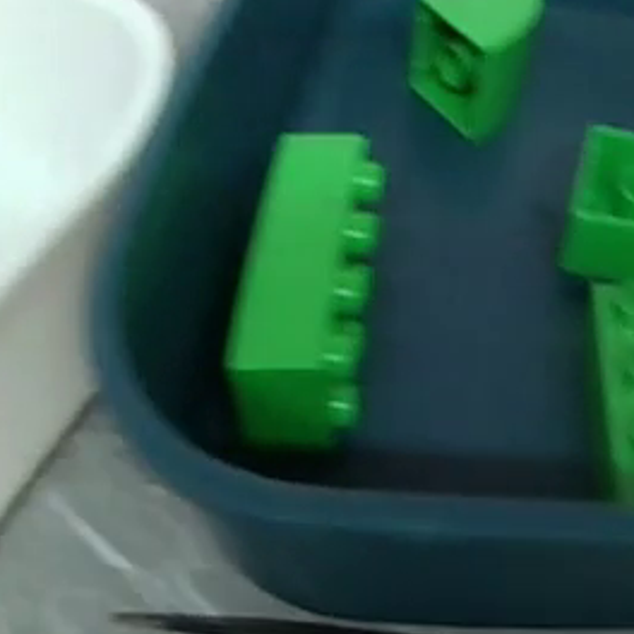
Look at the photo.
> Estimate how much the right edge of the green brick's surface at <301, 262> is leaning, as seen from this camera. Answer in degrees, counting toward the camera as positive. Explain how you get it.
Normal (right, down, forward): x=-0.02, y=-0.61, z=-0.79
Result: 2
